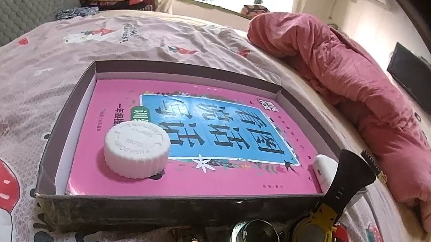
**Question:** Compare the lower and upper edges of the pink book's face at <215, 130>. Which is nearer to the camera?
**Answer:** the lower edge

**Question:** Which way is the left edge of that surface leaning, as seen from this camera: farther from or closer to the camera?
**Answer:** closer to the camera

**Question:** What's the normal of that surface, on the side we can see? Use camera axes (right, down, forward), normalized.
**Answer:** x=0.30, y=-0.82, z=-0.49

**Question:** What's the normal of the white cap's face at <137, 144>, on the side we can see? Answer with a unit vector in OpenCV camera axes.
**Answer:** x=0.33, y=-0.80, z=-0.50

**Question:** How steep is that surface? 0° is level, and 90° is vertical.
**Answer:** 1 deg

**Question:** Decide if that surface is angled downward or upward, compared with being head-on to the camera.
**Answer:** upward

